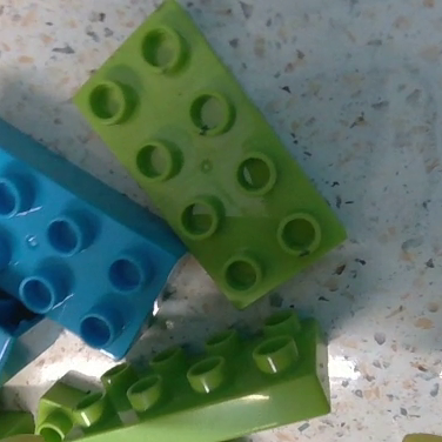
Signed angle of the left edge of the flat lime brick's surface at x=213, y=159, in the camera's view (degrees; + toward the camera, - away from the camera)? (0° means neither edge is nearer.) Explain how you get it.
Normal (right, down, forward): (-0.19, 0.16, -0.97)
Result: -12
